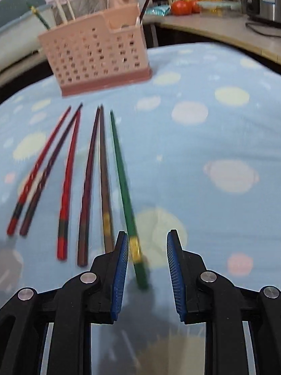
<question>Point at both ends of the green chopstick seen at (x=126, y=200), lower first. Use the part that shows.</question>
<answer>(x=144, y=289) and (x=111, y=110)</answer>
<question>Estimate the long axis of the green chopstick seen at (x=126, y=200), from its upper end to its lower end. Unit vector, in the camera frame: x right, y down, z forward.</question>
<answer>[0.18, 0.75, -0.64]</answer>
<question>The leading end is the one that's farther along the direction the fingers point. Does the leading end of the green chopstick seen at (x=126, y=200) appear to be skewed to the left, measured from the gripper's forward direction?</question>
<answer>Yes.</answer>
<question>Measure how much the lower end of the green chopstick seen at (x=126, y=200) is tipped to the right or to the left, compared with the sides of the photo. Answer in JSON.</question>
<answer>{"direction": "right", "degrees": 10}</answer>
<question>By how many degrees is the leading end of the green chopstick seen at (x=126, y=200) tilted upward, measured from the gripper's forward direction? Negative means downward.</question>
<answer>35</answer>
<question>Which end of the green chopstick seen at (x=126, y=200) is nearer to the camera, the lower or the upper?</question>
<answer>Lower.</answer>
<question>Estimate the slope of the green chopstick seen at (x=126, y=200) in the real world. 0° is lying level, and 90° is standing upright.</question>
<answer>1°.</answer>
